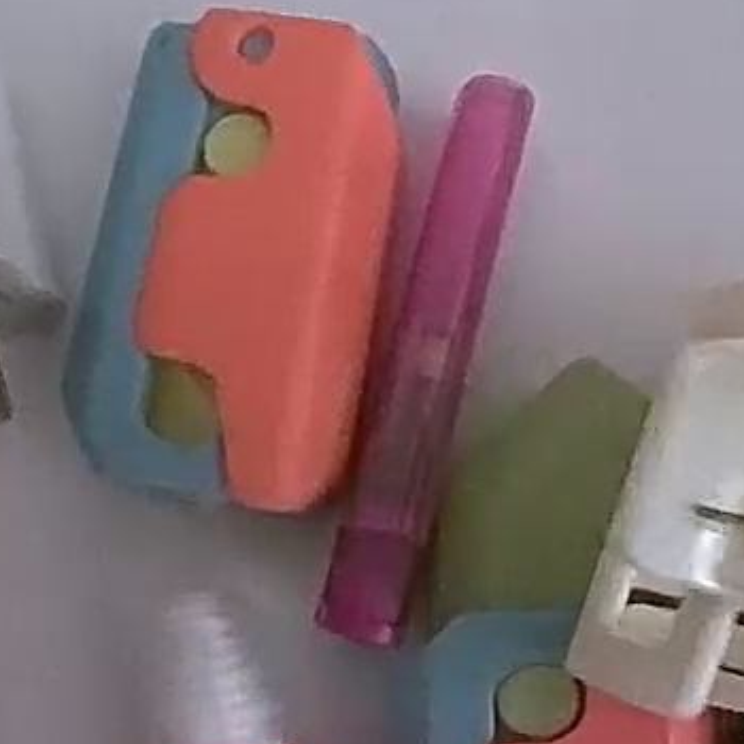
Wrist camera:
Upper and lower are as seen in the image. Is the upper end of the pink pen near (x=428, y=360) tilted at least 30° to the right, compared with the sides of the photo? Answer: nope
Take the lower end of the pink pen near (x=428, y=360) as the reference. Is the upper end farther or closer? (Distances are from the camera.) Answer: farther
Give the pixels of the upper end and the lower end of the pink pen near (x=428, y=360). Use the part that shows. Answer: (x=497, y=76) and (x=358, y=642)
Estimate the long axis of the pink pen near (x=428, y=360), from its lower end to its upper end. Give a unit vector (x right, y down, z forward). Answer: [0.25, -0.96, 0.16]
